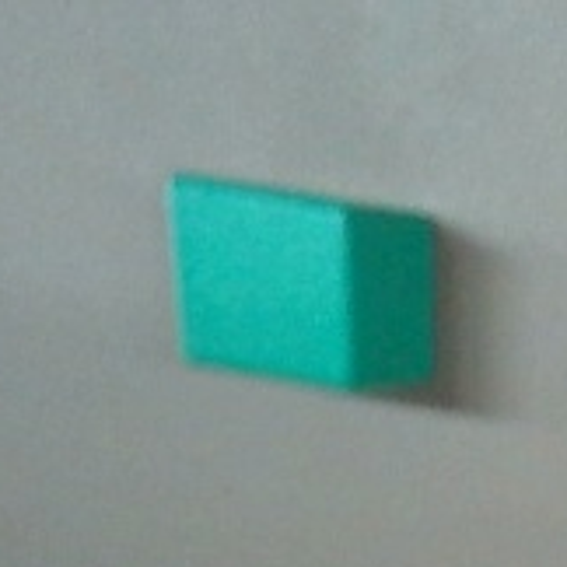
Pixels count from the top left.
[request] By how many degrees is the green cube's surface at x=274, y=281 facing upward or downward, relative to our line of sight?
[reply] 2 deg downward
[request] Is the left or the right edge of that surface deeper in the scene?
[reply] the left edge
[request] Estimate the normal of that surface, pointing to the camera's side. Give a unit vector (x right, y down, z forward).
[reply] (-0.44, 0.03, -0.90)
